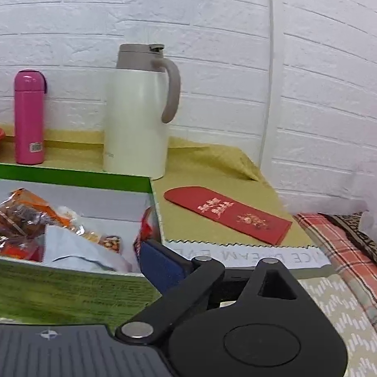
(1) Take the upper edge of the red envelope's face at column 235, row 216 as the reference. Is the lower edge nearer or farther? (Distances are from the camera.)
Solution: Nearer.
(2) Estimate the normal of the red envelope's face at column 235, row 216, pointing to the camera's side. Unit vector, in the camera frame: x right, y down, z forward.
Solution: (0.15, -0.92, -0.36)
